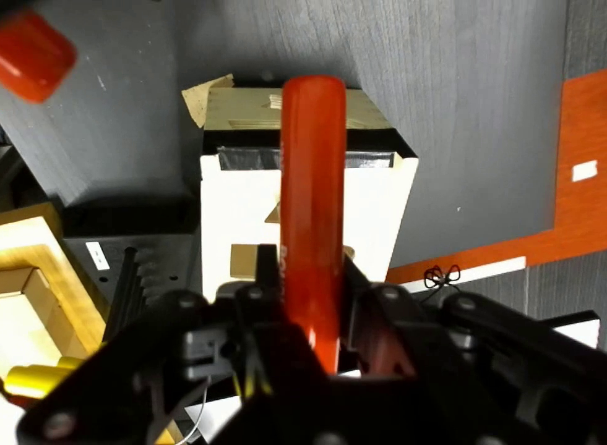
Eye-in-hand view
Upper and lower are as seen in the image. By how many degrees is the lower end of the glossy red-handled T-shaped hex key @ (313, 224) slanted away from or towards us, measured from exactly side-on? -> 4 degrees away
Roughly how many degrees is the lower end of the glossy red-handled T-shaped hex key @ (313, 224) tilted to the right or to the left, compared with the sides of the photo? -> 0 degrees
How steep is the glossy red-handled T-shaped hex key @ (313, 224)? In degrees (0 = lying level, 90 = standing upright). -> 30 degrees
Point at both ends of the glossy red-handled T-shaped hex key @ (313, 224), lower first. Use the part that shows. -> (314, 373) and (313, 75)
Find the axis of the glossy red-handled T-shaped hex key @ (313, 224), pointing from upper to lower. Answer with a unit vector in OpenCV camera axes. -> x=0.01, y=1.00, z=0.06
